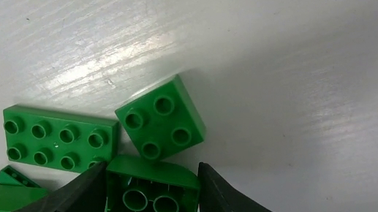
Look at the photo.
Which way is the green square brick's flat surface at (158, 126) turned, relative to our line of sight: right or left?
Left

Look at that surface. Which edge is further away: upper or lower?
The lower edge

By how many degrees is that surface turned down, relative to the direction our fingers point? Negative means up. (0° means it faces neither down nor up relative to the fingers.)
-31

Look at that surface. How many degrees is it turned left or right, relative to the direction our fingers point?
Left by 12 deg

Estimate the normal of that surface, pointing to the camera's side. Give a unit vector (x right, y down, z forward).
(-0.10, 0.23, -0.97)

